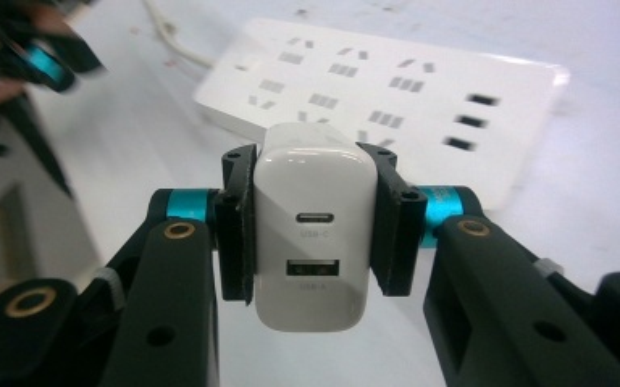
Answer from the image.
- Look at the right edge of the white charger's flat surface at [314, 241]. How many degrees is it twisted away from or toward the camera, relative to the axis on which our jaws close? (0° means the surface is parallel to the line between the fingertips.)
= toward by 3°
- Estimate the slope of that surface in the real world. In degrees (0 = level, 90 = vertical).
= 46°
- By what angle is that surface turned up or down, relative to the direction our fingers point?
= up by 1°
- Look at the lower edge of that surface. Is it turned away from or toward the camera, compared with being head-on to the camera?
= away
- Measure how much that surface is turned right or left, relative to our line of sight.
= right by 4°
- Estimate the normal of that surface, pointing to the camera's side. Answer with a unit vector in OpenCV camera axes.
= x=0.05, y=0.28, z=-0.96
